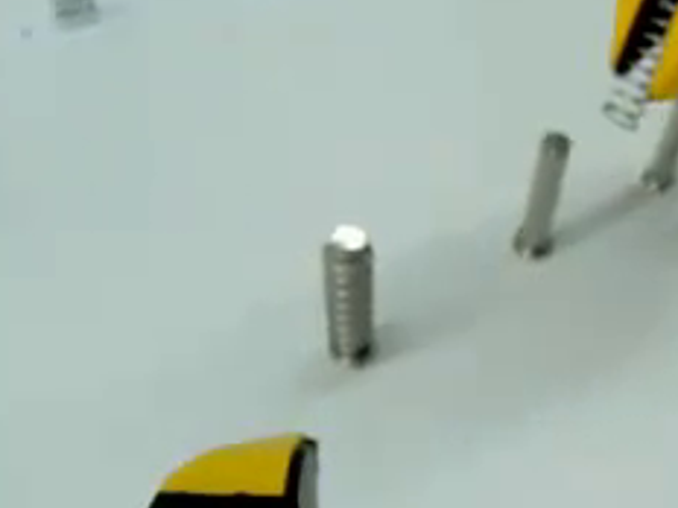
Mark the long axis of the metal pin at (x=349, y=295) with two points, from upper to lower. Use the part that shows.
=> (x=348, y=226) and (x=352, y=363)
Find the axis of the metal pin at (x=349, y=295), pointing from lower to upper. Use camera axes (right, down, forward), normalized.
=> x=-0.01, y=-0.71, z=-0.71
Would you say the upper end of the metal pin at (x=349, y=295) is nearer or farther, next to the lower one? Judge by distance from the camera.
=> Nearer.
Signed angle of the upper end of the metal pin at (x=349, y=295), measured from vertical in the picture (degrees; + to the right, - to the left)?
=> -1
